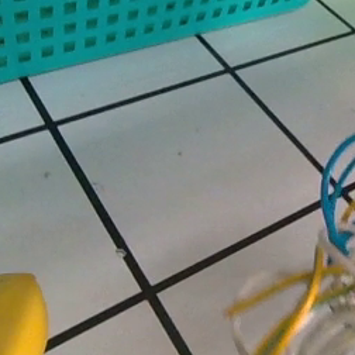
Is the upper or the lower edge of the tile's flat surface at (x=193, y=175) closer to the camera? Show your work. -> Normal (right, down, forward): x=0.04, y=-0.64, z=-0.77
Result: lower
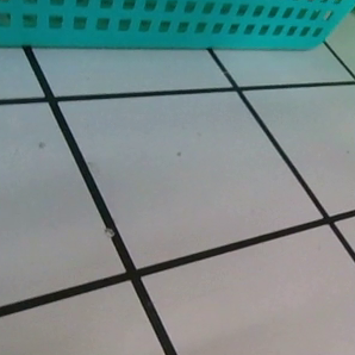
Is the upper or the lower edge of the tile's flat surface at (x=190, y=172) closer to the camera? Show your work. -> Normal (right, down, forward): x=0.18, y=-0.68, z=-0.71
Result: lower
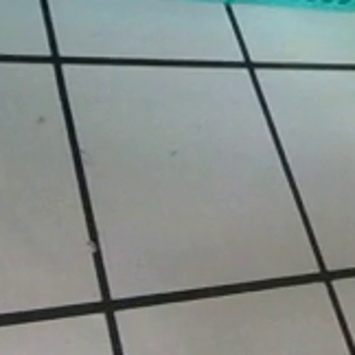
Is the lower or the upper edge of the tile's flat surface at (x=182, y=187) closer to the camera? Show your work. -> Normal (right, down, forward): x=0.46, y=-0.43, z=-0.78
Result: lower
